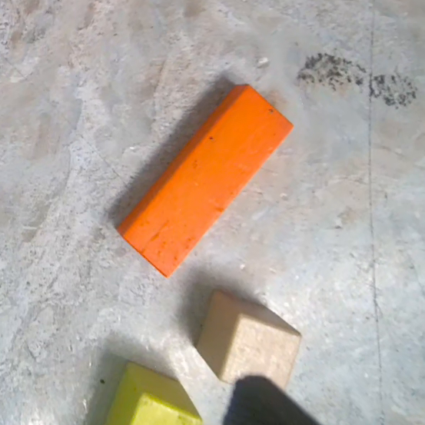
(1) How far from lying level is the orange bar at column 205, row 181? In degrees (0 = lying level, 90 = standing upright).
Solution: 0°.
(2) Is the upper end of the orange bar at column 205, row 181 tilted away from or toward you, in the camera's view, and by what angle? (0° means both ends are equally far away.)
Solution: Away by 7°.
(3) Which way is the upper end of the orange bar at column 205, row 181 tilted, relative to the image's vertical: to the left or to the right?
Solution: Right.
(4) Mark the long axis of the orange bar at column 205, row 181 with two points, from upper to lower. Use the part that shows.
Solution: column 270, row 102 and column 142, row 256
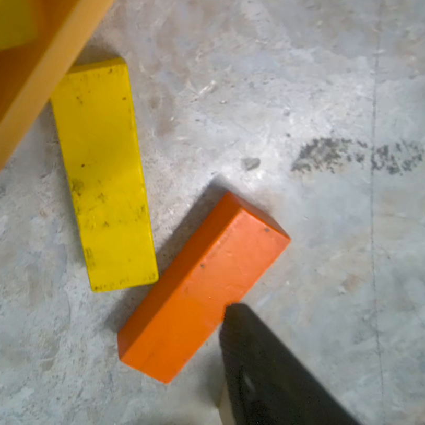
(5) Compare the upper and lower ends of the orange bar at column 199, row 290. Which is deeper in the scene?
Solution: Lower.
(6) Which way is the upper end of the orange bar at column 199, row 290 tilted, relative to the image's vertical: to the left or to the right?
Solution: Right.
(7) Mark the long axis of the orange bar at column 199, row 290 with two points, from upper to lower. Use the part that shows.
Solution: column 263, row 211 and column 131, row 374
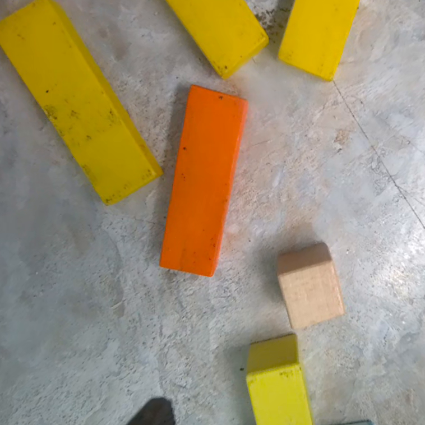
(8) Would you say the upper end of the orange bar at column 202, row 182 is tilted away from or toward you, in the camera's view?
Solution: Toward.
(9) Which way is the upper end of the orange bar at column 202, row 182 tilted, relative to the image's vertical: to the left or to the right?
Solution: Right.
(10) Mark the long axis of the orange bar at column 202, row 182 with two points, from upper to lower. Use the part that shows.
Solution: column 219, row 91 and column 185, row 273
